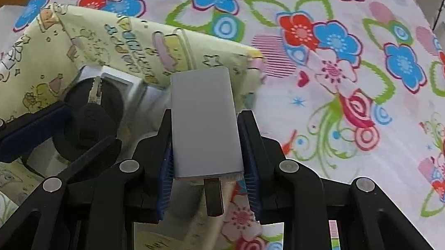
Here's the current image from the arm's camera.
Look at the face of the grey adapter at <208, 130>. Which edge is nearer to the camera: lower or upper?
the lower edge

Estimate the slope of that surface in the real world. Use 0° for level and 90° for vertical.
5 degrees

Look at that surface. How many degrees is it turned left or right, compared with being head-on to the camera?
left by 5 degrees

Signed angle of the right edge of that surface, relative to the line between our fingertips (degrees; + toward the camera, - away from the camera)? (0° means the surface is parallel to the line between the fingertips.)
5

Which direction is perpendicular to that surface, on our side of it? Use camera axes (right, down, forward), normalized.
[-0.04, -0.32, -0.95]

